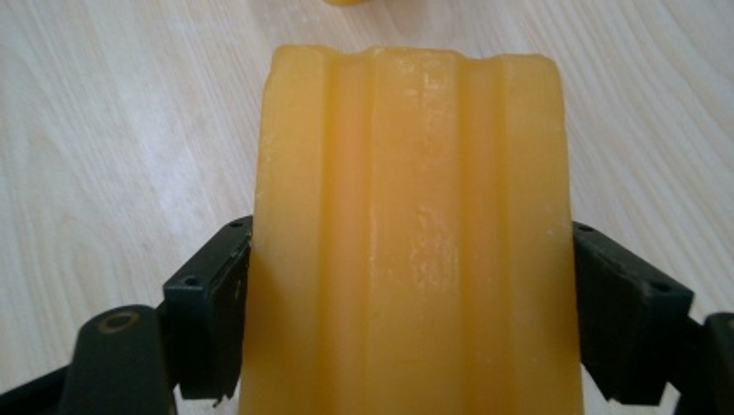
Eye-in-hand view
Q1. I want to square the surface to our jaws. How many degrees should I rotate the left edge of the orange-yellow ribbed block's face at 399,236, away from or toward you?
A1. 0 degrees

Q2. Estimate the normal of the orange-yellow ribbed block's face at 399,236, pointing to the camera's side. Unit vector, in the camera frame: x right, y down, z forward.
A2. [0.00, -0.16, -0.99]

